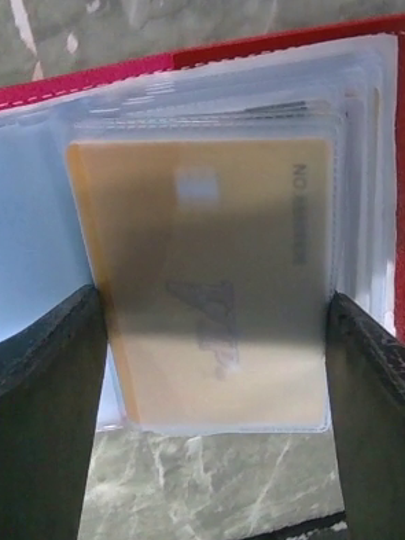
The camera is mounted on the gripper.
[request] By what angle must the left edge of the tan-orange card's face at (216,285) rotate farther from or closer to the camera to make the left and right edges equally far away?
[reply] Turn it closer to the camera by 6°
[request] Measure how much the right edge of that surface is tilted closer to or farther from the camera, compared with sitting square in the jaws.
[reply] Closer by 2°
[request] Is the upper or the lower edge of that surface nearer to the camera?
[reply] Upper
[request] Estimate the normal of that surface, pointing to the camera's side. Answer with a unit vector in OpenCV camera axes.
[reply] (-0.11, 0.59, -0.80)
